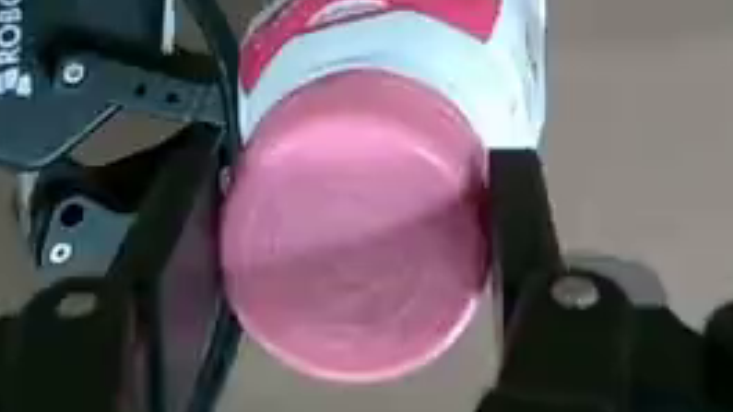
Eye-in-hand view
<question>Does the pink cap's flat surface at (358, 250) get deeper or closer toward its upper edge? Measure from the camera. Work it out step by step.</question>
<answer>Normal (right, down, forward): [-0.01, 0.33, -0.95]
Result: Closer</answer>
